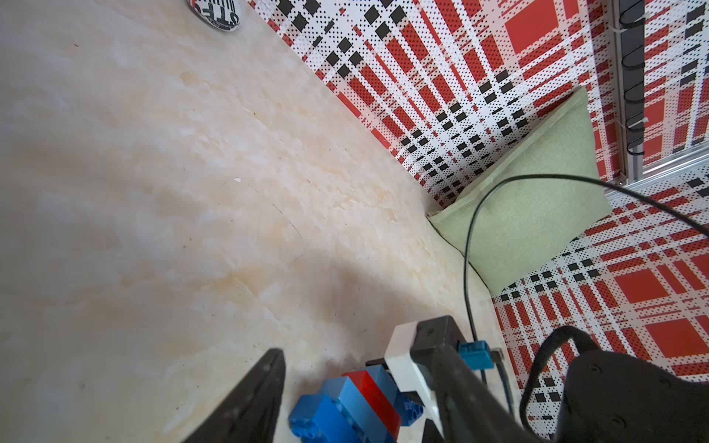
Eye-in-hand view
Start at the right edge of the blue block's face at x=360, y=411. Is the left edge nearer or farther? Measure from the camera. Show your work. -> Normal (right, down, forward): [0.72, -0.41, -0.56]
Result: nearer
